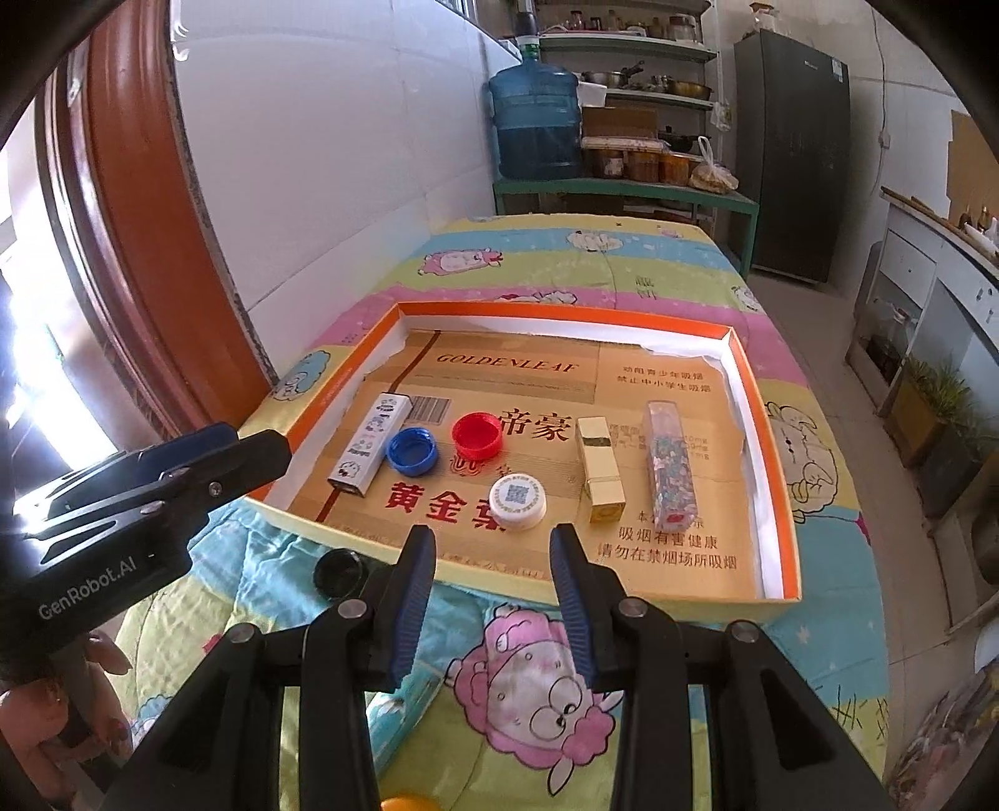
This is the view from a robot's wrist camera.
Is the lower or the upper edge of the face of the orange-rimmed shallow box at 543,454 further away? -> The upper edge.
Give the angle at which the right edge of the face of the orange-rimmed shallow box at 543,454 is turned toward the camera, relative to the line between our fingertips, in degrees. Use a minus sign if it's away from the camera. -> 6
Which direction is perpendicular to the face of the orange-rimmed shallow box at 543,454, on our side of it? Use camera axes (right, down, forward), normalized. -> x=-0.09, y=-0.73, z=-0.68
